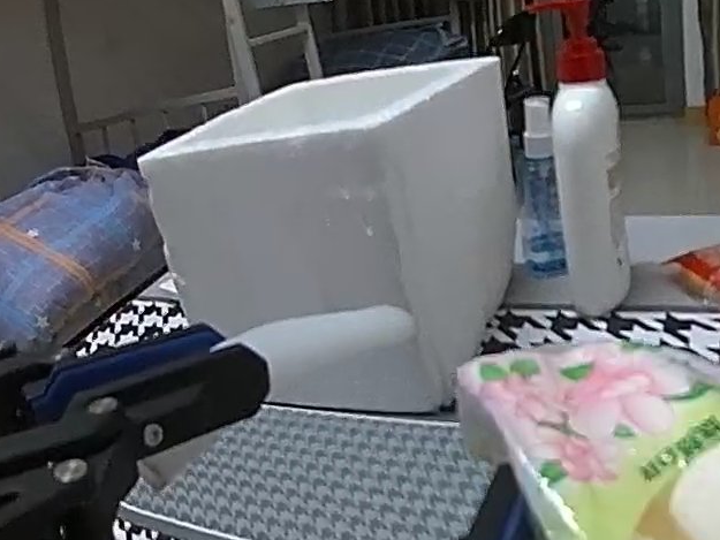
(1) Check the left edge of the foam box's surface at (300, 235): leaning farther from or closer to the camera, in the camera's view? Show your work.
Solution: Normal (right, down, forward): x=-0.45, y=0.44, z=-0.78
Result: Farther
